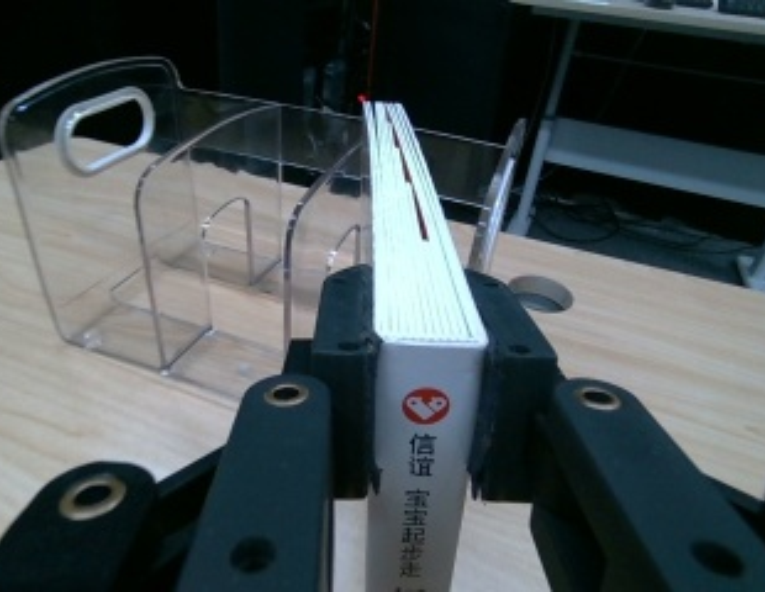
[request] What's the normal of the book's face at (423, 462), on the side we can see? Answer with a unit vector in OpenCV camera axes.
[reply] x=0.03, y=0.46, z=-0.89
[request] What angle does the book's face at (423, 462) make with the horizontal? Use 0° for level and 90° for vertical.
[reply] 82°
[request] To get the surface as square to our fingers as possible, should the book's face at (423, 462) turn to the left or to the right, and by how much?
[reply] 0°
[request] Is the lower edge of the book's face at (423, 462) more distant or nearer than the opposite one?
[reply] More distant
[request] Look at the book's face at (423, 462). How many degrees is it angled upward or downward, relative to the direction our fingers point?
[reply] Down by 9°
